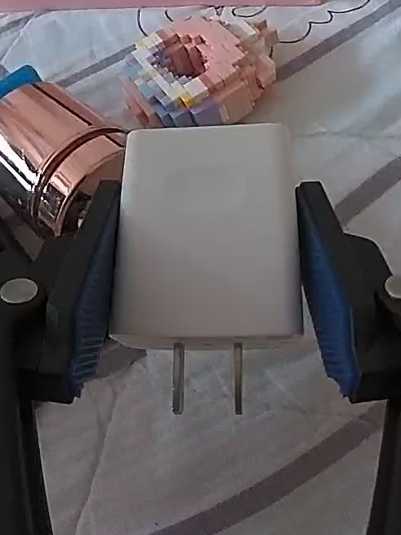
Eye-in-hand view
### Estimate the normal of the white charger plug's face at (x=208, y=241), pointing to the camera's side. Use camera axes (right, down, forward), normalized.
x=-0.13, y=-0.32, z=-0.94

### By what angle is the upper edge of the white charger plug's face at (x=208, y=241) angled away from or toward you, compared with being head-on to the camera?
Away by 22°

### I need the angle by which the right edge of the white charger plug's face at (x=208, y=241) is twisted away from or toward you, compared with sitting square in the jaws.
Toward by 7°

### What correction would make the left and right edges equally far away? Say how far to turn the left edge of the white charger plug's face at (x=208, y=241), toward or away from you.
Turn it toward me by 7°

